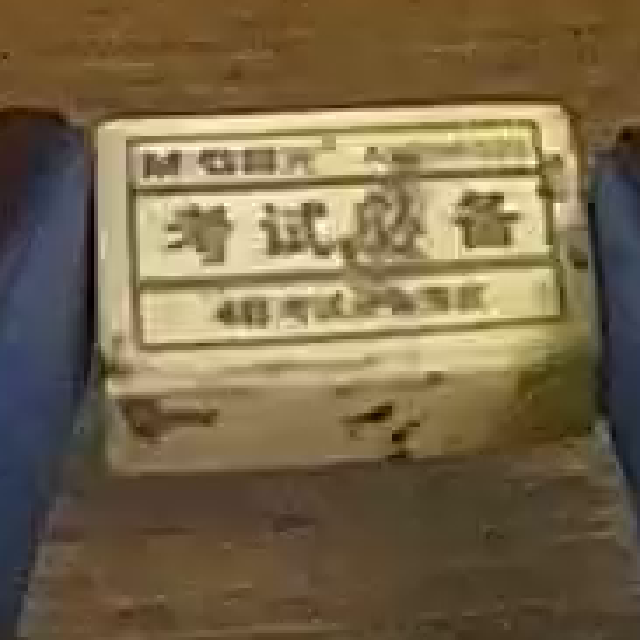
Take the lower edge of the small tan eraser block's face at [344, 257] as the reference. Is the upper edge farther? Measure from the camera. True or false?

True

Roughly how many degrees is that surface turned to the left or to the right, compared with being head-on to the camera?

2° to the right

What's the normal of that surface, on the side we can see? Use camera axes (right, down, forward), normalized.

(0.02, -0.58, -0.81)

